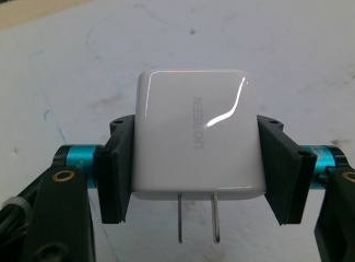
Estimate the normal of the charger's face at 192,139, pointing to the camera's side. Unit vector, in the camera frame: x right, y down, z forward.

x=0.02, y=-0.35, z=-0.94

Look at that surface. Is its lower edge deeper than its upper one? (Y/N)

N

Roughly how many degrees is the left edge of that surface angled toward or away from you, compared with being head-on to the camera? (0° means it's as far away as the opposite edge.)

toward me by 5°

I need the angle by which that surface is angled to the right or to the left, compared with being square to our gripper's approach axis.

0°

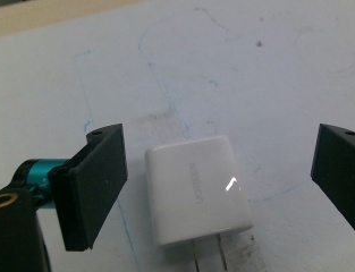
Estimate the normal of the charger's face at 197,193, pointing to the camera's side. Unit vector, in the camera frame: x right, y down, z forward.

x=-0.04, y=-0.48, z=-0.87

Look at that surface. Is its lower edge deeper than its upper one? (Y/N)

N

